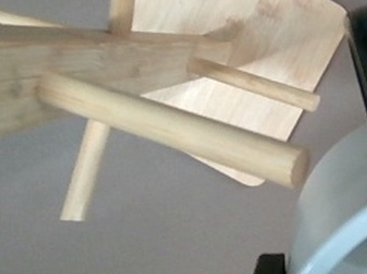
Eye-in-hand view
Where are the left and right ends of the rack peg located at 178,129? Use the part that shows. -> 37,81 and 306,172
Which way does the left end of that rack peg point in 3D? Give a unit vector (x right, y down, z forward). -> [-0.79, -0.28, 0.55]
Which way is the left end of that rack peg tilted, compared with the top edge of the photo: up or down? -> up
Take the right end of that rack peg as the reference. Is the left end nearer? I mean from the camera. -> no
